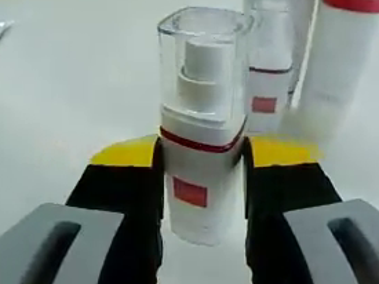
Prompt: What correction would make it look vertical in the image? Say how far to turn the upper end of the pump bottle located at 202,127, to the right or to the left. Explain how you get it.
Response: Ends: upper 207,7; lower 196,244
Result: turn it 3° left

